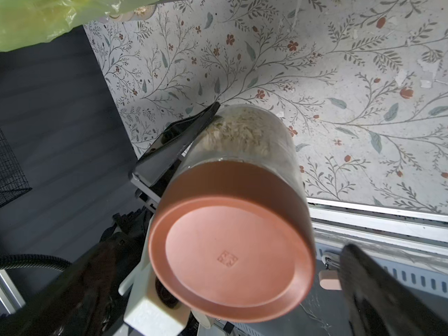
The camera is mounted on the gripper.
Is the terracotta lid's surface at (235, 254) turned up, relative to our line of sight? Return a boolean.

false

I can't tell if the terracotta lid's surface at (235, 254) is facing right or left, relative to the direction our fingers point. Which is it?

left

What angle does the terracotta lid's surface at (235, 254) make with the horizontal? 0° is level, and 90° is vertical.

26°

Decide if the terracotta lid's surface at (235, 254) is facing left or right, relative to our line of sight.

left

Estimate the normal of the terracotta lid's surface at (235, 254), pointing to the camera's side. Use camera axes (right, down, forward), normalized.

(-0.18, 0.54, -0.83)

